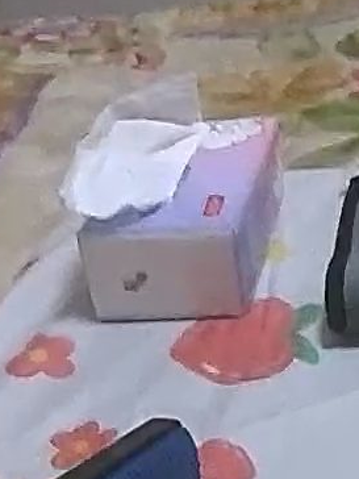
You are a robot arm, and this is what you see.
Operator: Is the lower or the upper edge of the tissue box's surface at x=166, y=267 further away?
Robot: The lower edge.
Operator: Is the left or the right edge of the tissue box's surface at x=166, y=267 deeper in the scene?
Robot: The left edge.
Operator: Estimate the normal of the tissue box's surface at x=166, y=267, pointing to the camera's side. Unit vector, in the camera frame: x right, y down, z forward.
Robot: x=-0.23, y=0.44, z=-0.87
